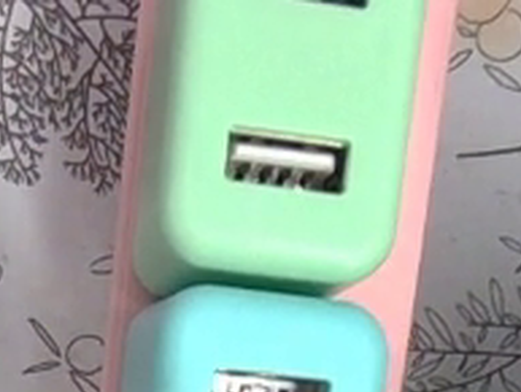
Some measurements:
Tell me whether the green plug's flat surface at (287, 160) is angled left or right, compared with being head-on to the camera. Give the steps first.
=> Normal (right, down, forward): [0.14, -0.14, -0.98]
Result: right
